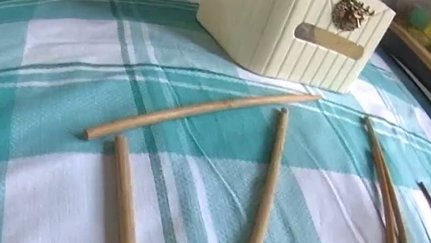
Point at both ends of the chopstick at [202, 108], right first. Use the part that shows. [320, 96] and [84, 134]
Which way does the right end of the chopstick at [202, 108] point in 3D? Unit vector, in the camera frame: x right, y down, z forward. [0.76, -0.17, 0.63]
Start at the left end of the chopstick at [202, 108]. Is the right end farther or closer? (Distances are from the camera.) Farther.
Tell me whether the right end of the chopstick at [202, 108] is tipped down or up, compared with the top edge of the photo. Up.
